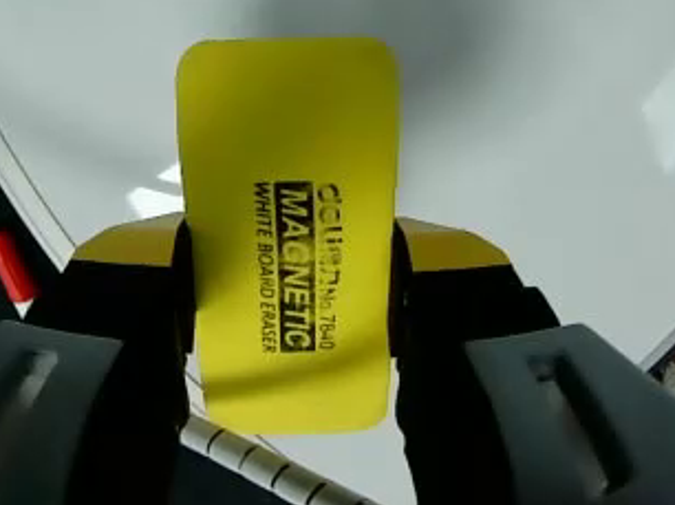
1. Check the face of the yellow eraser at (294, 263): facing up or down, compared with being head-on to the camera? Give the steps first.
Normal (right, down, forward): [0.07, 0.37, -0.93]
Result: Down
